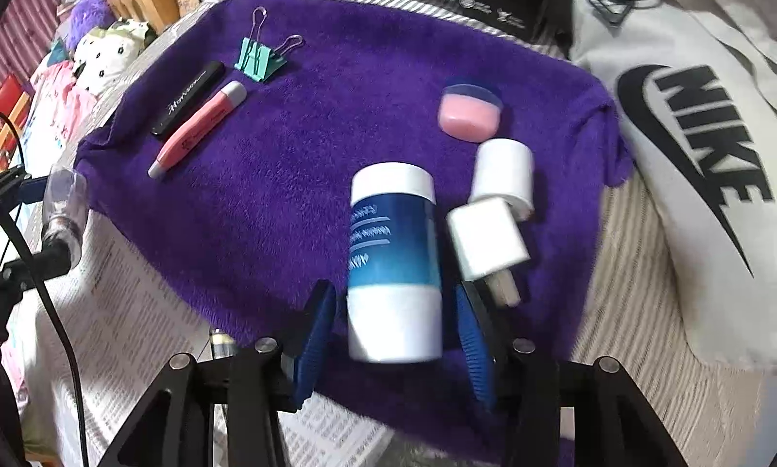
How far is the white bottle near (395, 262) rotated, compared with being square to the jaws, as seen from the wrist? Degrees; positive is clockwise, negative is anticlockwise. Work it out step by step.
Ends: upper (392, 162); lower (398, 362)
Axis, lower to upper (right, down, forward): (-0.02, -0.94, 0.34)
Fingers: (0.02, -0.32, 0.95)
Result: -2

